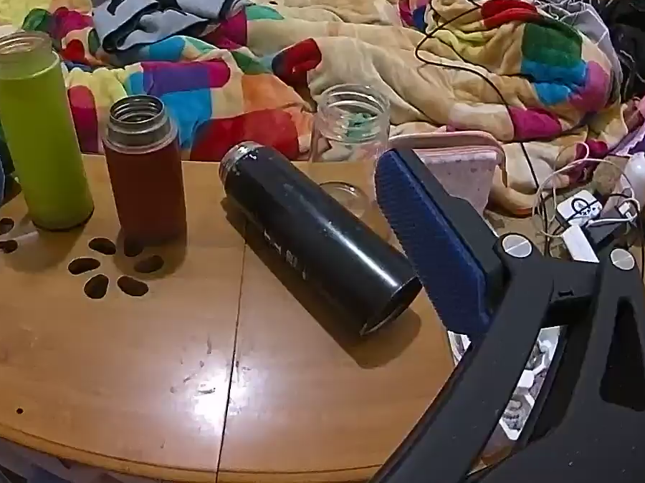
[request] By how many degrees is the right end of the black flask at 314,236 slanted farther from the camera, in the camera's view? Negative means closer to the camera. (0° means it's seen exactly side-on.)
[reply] -32
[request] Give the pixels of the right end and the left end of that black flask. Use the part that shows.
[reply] 401,314 and 227,154
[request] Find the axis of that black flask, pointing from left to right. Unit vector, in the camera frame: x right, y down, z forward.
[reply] [0.64, 0.60, -0.48]
